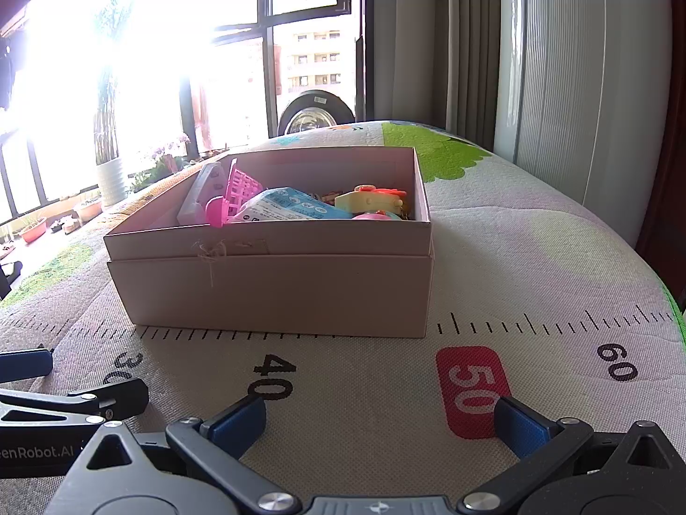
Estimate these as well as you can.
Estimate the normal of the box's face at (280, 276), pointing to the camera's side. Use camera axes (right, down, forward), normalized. [-0.15, 0.46, -0.88]
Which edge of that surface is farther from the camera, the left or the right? The left edge
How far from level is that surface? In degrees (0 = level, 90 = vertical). 87 degrees
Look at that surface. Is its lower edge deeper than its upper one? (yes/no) Yes
